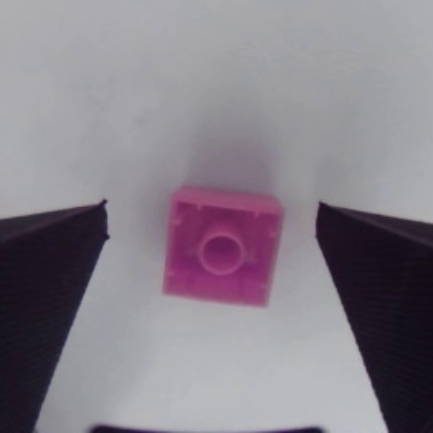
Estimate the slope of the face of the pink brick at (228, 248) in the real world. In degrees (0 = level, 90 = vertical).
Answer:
5°
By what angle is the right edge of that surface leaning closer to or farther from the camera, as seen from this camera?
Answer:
farther from the camera by 3°
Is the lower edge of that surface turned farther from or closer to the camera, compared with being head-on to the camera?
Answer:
farther from the camera
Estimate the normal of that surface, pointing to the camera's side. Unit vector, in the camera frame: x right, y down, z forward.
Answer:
(0.01, 0.31, -0.95)
